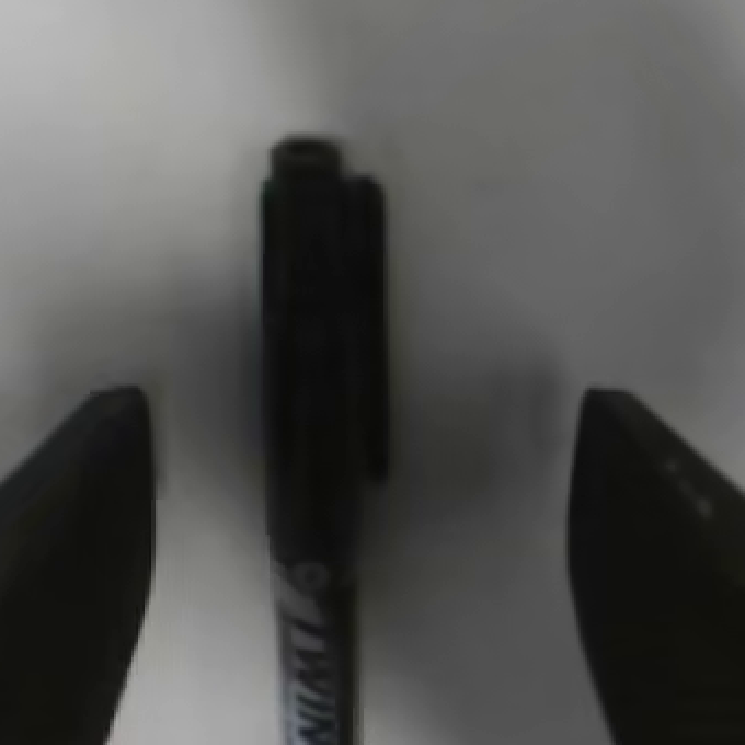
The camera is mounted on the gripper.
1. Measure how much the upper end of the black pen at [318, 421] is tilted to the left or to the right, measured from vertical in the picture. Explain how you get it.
Ends: upper [324, 139]; lower [311, 744]
Result: right by 1 degree
